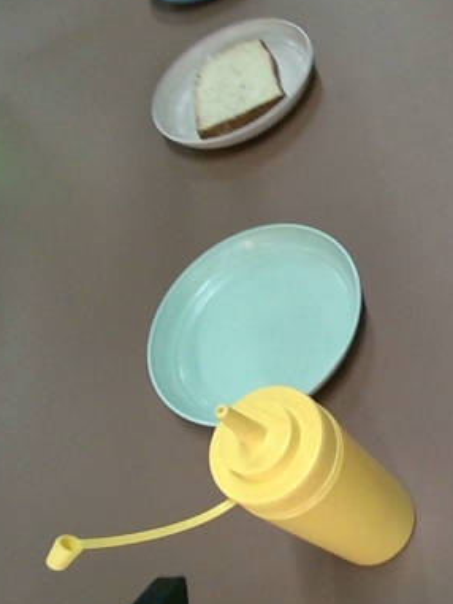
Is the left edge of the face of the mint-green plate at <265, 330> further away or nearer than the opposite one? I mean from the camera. Further away
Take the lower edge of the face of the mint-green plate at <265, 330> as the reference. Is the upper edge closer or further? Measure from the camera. Further
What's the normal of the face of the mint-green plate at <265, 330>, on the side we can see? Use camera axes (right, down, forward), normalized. x=-0.50, y=-0.51, z=-0.70
